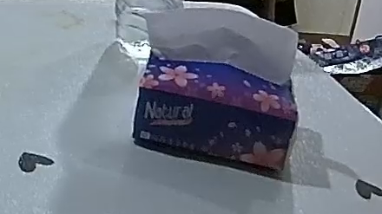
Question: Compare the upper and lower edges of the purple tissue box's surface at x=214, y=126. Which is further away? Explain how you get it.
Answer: Normal (right, down, forward): x=-0.09, y=0.38, z=-0.92
Result: lower

